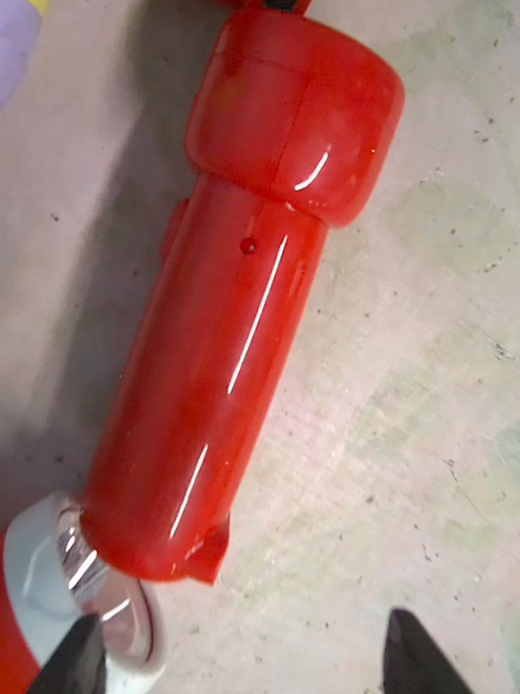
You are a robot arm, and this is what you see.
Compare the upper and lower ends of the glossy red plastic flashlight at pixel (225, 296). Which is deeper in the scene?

The lower end

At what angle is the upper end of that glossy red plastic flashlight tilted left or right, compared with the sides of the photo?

17 deg right

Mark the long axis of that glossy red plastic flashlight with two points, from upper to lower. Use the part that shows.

(312, 20) and (137, 578)

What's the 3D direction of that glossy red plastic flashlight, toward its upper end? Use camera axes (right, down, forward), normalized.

[0.32, -0.92, -0.24]

